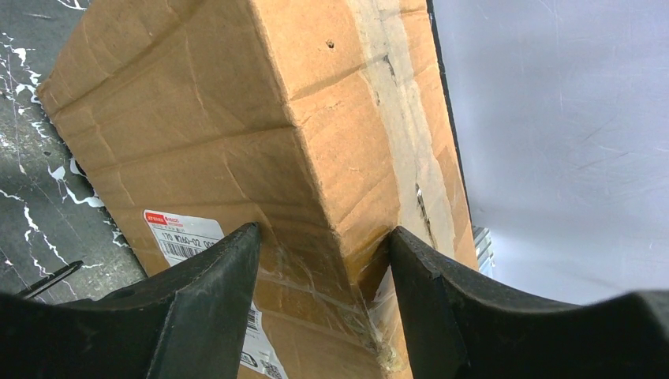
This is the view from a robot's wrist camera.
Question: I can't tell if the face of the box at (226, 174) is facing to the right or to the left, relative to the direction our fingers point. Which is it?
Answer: To the left

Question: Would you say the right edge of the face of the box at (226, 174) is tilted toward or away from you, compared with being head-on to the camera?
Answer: Toward me

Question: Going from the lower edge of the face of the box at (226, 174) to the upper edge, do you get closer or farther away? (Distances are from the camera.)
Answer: Closer

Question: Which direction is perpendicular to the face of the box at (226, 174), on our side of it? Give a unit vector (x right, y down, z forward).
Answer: [-0.55, 0.43, -0.72]

